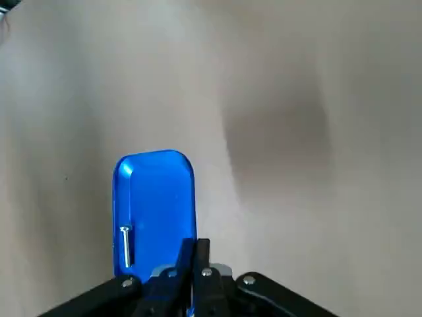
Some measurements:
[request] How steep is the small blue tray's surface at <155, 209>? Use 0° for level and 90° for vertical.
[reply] 26°
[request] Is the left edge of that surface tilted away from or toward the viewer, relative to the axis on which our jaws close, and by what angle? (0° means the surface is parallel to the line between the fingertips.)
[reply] Away from the viewer by 3°
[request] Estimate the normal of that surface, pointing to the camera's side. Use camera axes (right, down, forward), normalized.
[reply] (-0.05, -0.09, -0.99)
